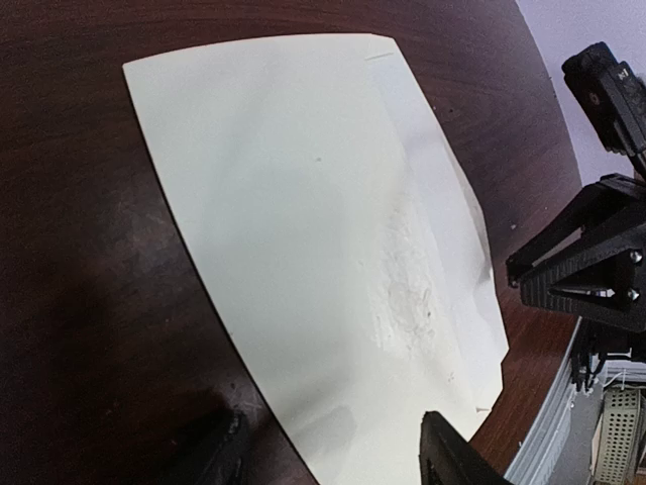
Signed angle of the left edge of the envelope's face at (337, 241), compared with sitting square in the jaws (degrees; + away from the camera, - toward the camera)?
-37
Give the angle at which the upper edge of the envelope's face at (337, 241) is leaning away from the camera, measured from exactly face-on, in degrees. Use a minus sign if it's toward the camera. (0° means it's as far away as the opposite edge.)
8
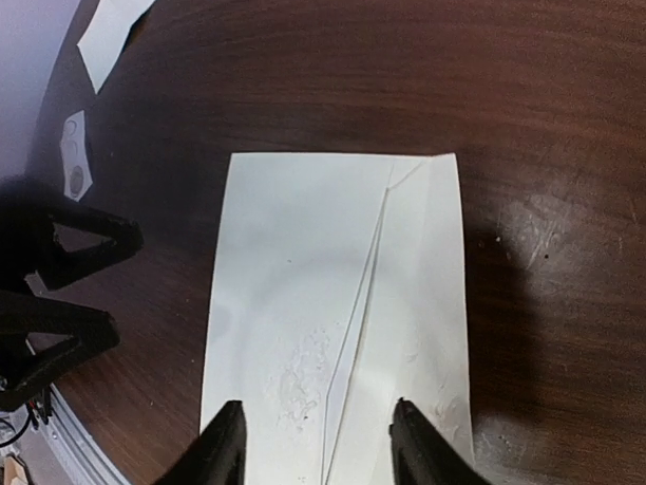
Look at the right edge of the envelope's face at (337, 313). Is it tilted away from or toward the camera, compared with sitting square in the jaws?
toward
